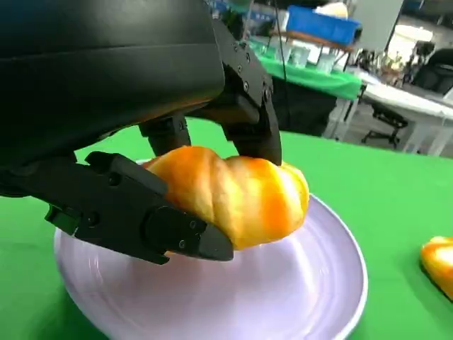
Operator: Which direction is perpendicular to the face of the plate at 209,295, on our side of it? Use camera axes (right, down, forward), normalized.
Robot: (0.19, -0.87, -0.45)
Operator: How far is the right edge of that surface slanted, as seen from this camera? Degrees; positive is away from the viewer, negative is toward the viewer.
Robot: 11
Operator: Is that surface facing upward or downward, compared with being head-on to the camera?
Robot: up
